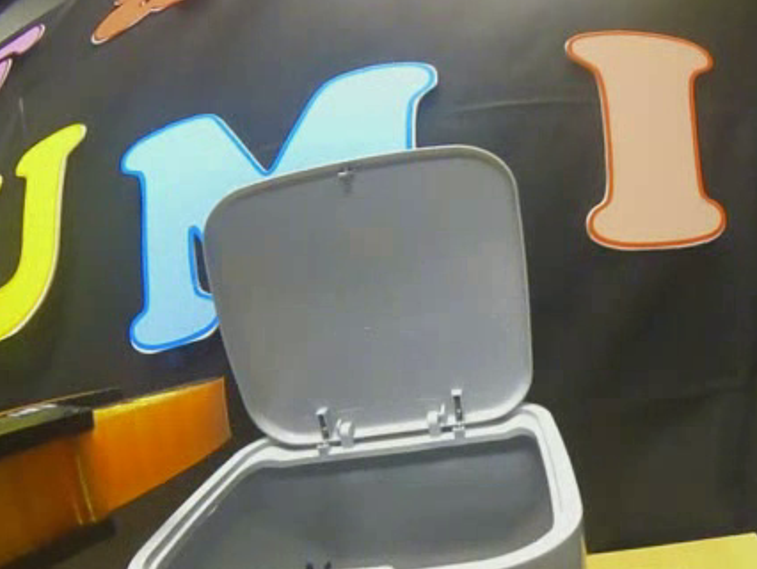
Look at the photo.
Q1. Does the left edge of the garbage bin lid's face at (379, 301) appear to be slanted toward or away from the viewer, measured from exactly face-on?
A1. Away

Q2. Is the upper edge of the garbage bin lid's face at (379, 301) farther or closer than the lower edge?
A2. Closer

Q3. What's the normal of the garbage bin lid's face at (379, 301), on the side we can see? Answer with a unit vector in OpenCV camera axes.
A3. x=-0.19, y=0.15, z=-0.97

